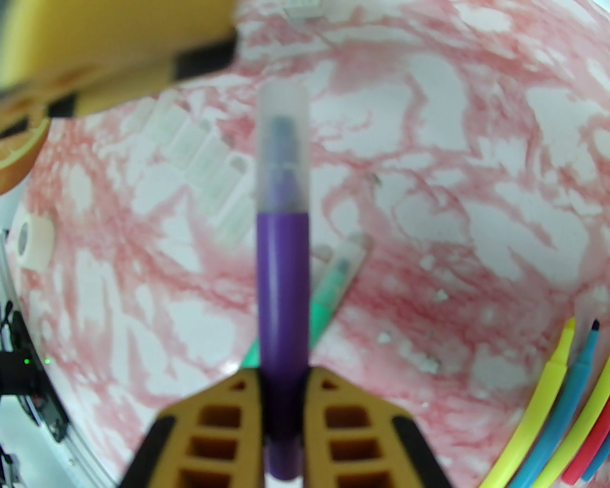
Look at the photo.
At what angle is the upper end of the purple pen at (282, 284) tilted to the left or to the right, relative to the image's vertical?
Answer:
1 deg left
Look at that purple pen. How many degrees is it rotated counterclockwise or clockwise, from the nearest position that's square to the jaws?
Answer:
0 deg
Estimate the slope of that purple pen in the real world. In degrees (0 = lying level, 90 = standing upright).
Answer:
13 deg
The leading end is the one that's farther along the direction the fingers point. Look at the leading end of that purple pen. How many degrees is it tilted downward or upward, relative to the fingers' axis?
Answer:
62 deg up
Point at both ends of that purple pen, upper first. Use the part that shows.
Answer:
(281, 80) and (285, 480)
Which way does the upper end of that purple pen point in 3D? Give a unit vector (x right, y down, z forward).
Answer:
(-0.01, -1.00, -0.04)
